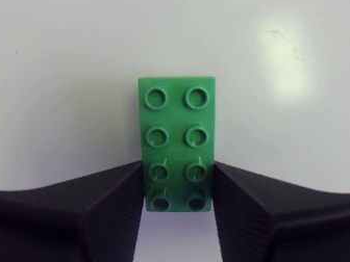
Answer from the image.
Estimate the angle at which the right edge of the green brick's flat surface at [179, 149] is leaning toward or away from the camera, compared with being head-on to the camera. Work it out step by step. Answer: Normal (right, down, forward): (-0.04, 0.19, -0.98)
Result: Toward the camera by 1°.
